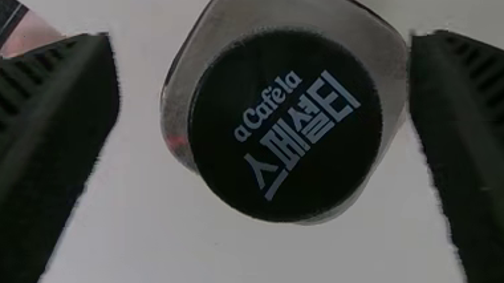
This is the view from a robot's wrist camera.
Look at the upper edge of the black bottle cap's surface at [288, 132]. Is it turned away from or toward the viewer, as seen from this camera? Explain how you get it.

Normal (right, down, forward): [-0.08, 0.21, -0.97]
Result: Toward the viewer.

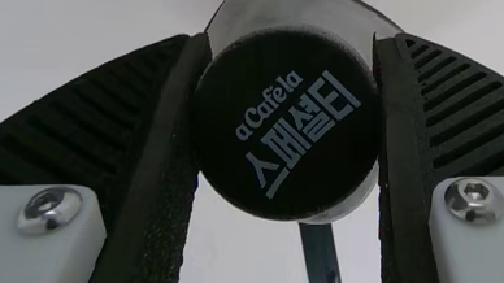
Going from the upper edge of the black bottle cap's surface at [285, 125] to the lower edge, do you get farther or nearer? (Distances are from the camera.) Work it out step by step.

Normal (right, down, forward): [-0.18, 0.32, -0.93]
Result: Farther.

